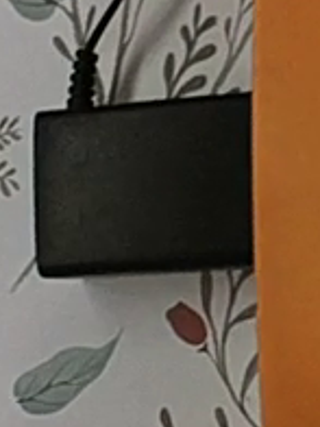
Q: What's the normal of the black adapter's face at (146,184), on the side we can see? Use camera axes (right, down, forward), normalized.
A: (-0.27, -0.07, -0.96)
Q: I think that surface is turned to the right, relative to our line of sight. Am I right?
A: No.
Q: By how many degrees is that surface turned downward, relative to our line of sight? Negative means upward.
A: -7
